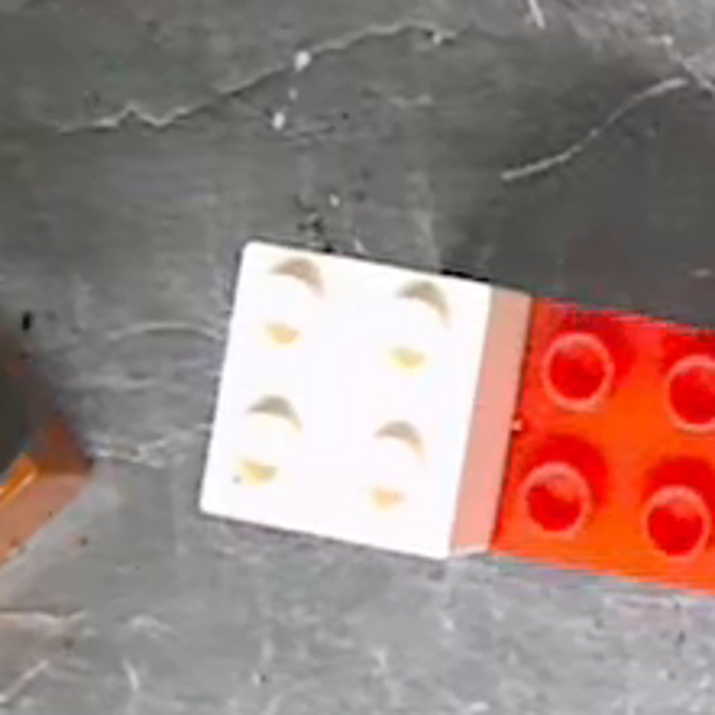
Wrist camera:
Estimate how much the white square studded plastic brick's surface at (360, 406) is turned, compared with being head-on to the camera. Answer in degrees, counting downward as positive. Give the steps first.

Normal (right, down, forward): (-0.29, -0.11, -0.95)
Result: -6

